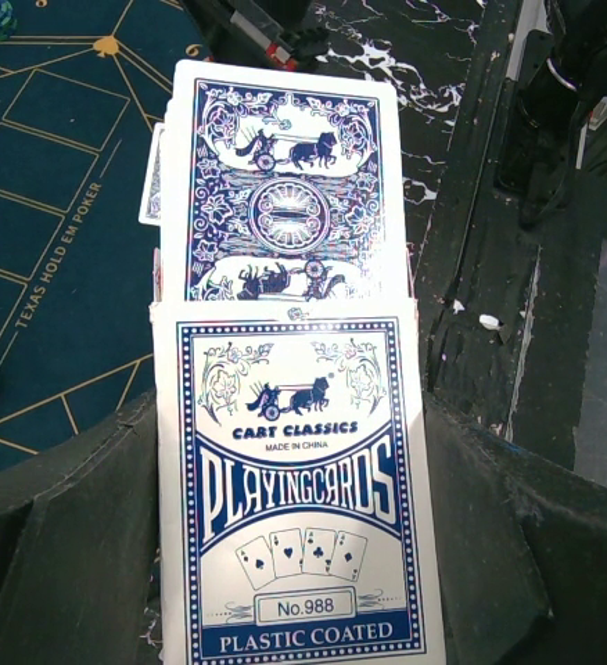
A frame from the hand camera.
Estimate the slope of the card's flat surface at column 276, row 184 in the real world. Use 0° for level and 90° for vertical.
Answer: 5°
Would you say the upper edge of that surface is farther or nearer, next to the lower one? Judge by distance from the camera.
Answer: Farther
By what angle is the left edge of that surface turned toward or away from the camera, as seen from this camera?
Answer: Toward by 8°
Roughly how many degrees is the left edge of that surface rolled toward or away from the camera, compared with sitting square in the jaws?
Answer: Toward by 9°
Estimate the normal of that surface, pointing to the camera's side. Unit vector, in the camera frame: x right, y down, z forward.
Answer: [0.16, -0.25, -0.95]
